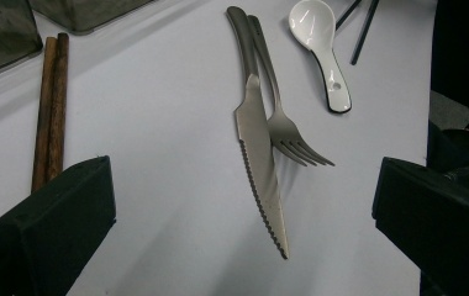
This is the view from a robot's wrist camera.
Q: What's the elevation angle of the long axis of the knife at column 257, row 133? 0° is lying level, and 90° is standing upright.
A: 1°.
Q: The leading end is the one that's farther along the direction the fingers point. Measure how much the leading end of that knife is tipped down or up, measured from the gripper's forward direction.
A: Up by 38°.
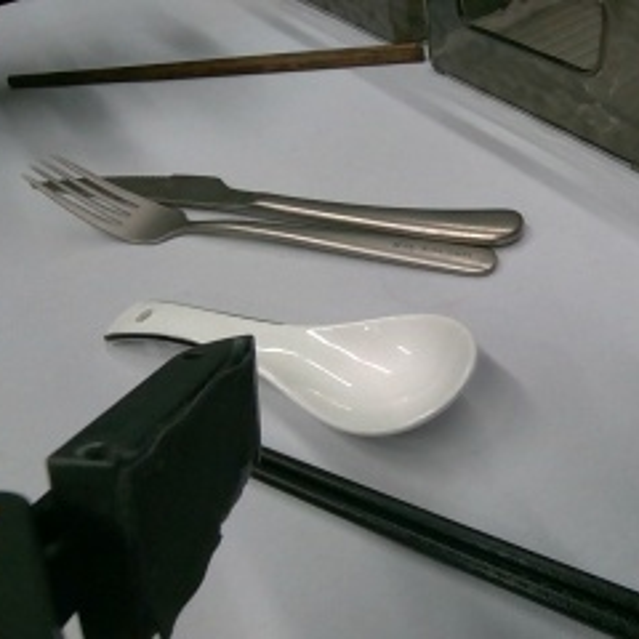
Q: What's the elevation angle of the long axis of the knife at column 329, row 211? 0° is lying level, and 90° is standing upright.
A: 1°.
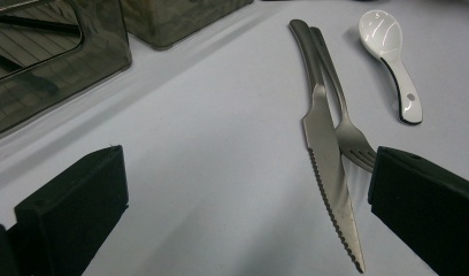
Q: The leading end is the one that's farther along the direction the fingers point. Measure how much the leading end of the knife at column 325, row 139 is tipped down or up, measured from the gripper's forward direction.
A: Up by 36°.
